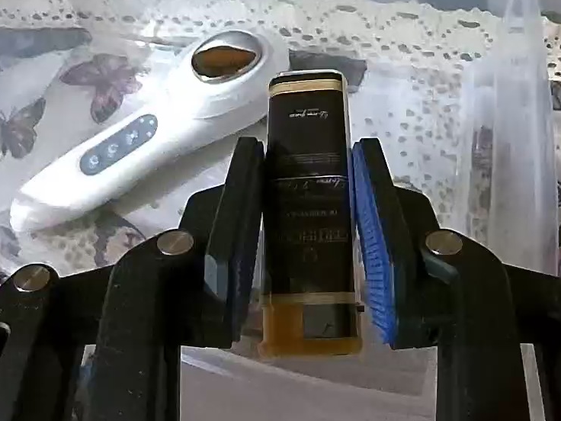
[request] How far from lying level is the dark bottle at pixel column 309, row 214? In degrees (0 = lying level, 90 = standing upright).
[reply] 5 degrees.
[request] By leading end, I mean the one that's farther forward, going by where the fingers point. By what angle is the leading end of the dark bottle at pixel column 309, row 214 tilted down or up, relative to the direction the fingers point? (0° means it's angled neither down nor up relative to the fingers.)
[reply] Up by 36 degrees.
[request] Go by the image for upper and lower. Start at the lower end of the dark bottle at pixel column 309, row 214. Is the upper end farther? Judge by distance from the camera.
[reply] Yes.
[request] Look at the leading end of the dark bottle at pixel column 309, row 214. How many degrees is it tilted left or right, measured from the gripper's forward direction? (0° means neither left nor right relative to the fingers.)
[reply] 0 degrees.
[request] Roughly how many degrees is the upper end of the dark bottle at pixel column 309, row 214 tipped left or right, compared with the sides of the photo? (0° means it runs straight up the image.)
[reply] 0 degrees.
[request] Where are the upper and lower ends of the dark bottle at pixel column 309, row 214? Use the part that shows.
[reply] column 308, row 70 and column 310, row 357
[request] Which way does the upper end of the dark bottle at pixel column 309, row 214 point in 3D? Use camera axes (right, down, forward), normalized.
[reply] (0.02, -0.95, 0.32)
